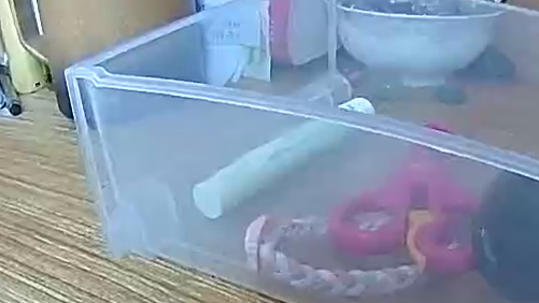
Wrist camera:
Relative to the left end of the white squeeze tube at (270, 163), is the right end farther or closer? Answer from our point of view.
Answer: closer
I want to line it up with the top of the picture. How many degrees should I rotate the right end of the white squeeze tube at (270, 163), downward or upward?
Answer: turn it down by 30°
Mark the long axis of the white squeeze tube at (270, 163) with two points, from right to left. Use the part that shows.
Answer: (345, 121) and (195, 208)
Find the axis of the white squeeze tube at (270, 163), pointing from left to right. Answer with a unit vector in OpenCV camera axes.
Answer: [0.58, -0.36, -0.73]
